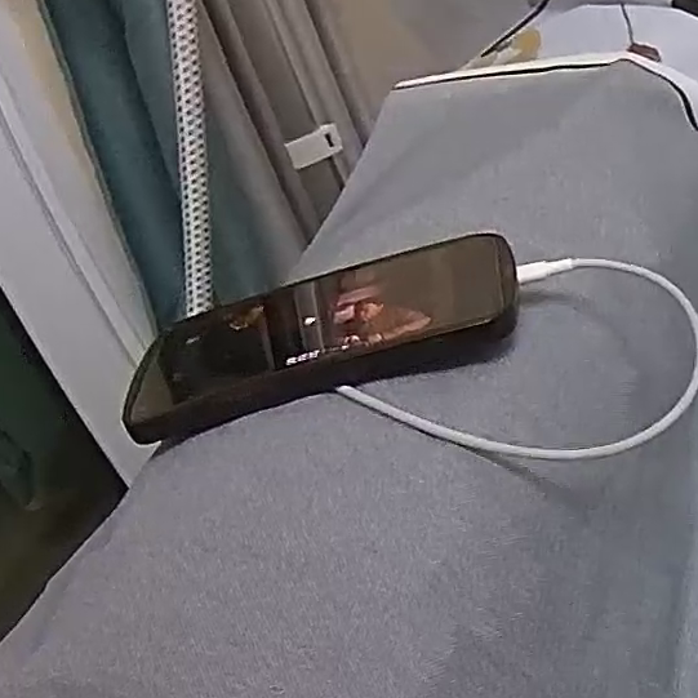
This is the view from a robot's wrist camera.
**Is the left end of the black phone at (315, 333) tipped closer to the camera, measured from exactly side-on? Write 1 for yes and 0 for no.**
0

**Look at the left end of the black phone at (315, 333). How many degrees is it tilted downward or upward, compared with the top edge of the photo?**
downward by 17°

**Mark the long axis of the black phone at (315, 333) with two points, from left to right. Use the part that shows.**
(117, 402) and (518, 276)

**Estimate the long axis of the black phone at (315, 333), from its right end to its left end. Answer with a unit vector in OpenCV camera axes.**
[-0.95, 0.25, 0.19]

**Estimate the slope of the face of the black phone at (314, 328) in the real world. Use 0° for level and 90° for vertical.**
9°

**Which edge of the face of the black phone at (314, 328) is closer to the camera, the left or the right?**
the right edge

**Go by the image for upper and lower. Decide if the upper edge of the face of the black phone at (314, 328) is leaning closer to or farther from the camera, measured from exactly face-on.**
farther from the camera

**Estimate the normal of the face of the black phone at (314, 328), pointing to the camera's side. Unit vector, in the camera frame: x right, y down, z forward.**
[-0.31, -0.80, -0.51]

